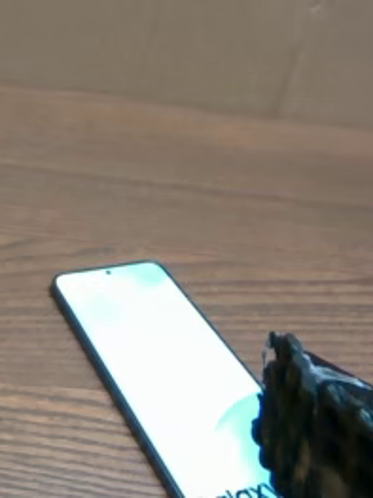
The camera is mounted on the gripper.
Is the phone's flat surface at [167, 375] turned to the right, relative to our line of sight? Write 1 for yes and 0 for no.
1
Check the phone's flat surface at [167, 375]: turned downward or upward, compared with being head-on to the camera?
Upward
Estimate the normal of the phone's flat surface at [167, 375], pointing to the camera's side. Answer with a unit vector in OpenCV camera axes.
(0.28, -0.77, -0.57)
